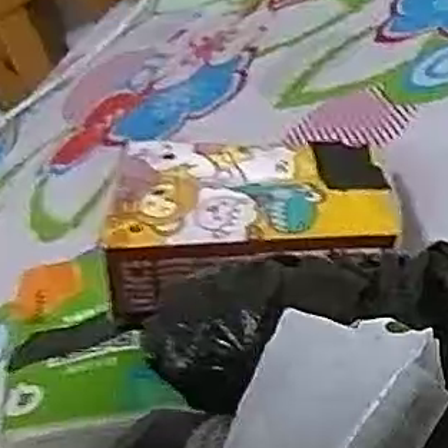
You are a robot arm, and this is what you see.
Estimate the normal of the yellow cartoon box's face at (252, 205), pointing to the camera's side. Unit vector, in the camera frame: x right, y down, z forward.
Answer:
[-0.03, -0.87, -0.50]
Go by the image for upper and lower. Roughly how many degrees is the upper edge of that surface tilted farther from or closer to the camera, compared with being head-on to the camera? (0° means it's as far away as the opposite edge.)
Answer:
Farther by 61°
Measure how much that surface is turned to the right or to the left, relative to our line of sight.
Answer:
0°
